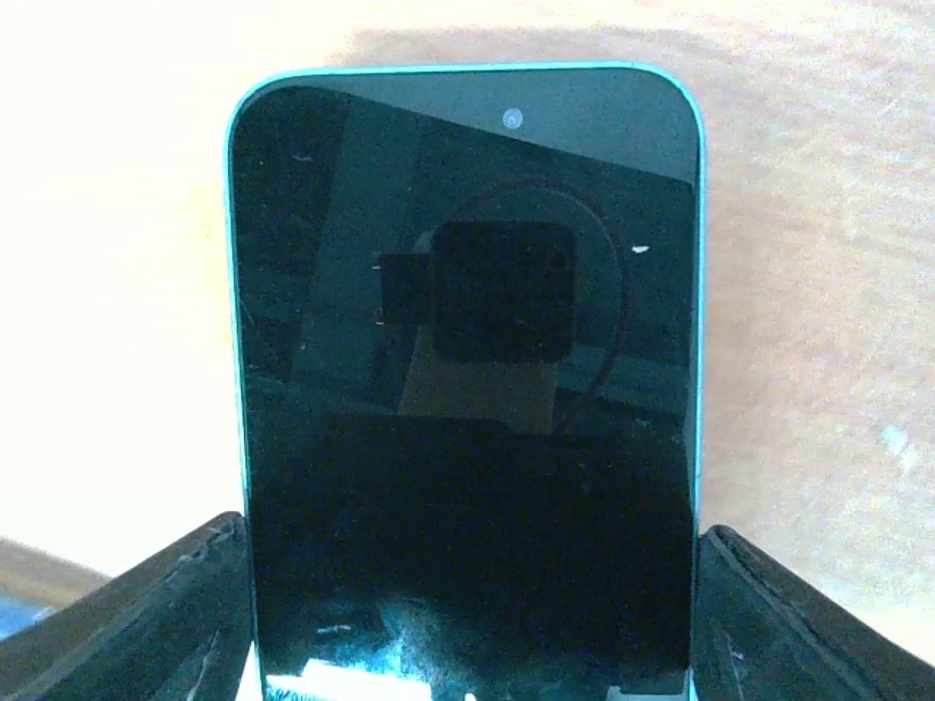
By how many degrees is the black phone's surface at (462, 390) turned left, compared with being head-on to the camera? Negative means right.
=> 2
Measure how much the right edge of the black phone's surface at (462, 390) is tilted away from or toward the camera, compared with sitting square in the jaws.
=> toward by 1°
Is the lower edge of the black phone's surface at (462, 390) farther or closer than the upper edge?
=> farther
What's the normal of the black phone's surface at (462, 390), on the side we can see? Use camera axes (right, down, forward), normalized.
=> (-0.03, 0.10, -0.99)
